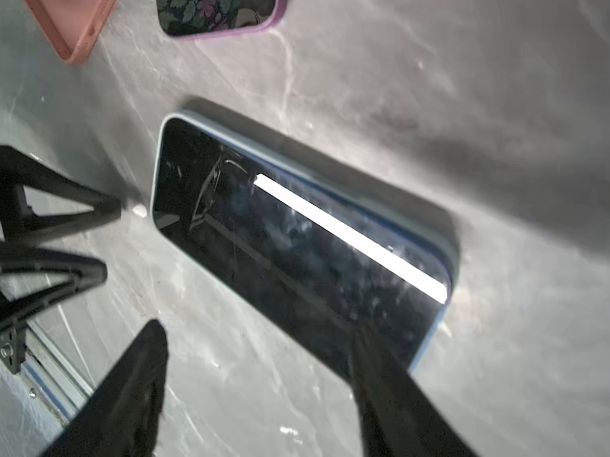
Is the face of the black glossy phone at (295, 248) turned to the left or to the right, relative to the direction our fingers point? left
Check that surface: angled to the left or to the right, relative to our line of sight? left
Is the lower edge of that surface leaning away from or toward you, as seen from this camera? away
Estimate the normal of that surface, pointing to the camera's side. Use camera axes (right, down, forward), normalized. [-0.38, 0.37, -0.85]
